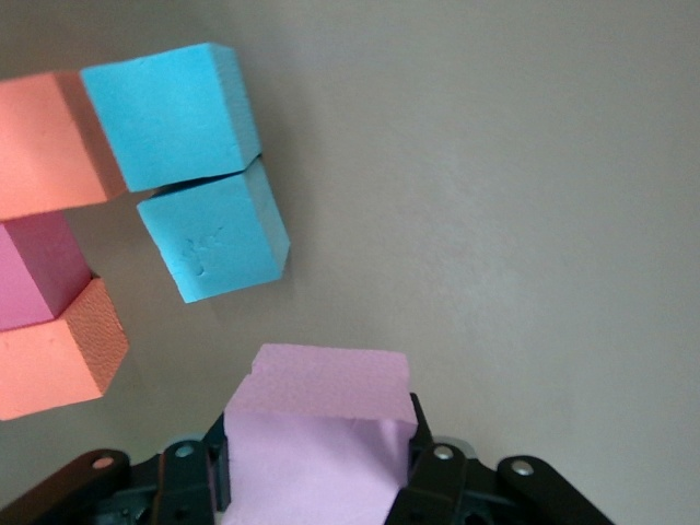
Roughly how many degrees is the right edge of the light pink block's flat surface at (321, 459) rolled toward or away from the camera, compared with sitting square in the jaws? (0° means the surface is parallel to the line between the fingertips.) 0°.
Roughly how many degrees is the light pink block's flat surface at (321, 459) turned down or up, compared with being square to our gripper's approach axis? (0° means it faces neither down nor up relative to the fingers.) 0°.
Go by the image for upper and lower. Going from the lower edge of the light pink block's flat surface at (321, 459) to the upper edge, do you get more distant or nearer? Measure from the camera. Nearer.
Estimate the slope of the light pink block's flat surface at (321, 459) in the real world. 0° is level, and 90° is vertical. 19°.
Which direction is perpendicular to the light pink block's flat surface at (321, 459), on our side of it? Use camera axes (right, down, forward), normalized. x=-0.02, y=0.08, z=-1.00
